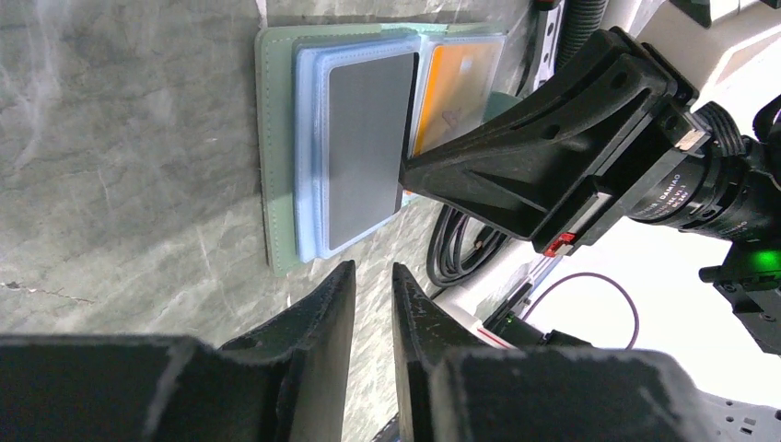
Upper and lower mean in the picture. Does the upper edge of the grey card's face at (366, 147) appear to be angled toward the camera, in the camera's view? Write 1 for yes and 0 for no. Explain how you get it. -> Normal (right, down, forward): [0.75, 0.44, -0.49]
Result: 1
